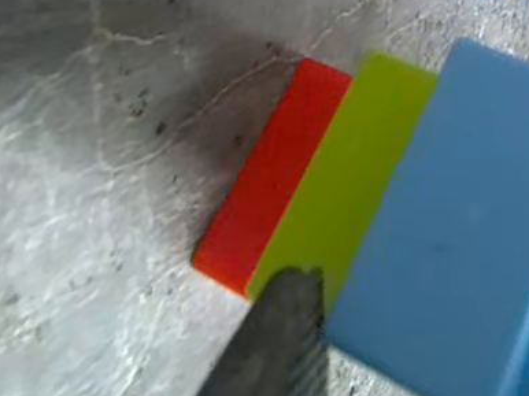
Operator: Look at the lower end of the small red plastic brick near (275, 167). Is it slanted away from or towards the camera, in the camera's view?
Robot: Towards
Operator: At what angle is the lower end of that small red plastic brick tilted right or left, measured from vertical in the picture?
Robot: Left by 27 degrees
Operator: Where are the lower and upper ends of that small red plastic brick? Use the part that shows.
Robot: (217, 282) and (329, 63)
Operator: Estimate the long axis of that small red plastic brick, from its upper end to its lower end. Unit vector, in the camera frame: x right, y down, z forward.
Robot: x=-0.47, y=0.87, z=-0.12
